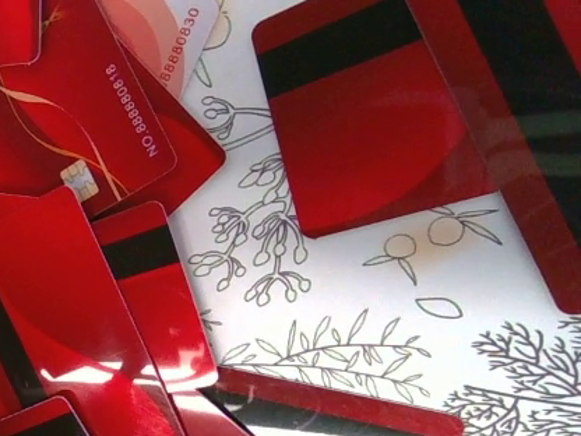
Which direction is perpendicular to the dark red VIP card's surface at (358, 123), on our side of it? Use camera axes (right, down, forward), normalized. x=-0.10, y=0.08, z=-0.99
